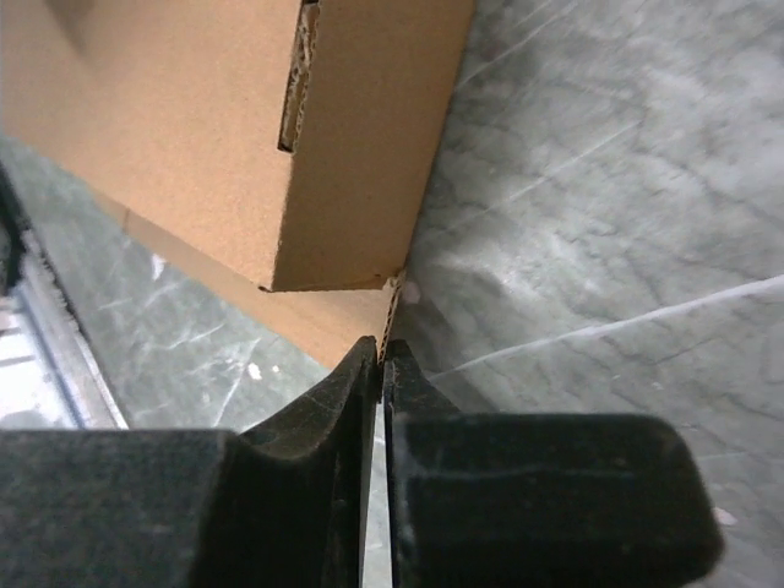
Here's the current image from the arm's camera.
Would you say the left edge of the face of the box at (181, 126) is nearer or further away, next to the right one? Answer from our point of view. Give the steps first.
Normal (right, down, forward): x=-0.59, y=0.12, z=-0.80
Result: Further away.

